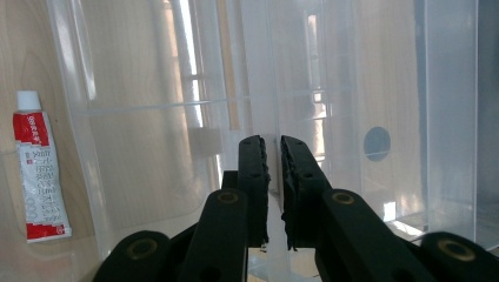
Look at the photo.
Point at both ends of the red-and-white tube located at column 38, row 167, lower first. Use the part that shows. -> column 49, row 242 and column 26, row 91
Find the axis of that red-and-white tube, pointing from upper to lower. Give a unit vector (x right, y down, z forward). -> [0.03, 0.99, 0.13]
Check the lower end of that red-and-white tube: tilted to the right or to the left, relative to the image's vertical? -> Right
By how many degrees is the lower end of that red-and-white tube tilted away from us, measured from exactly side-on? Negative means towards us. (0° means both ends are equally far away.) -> 10
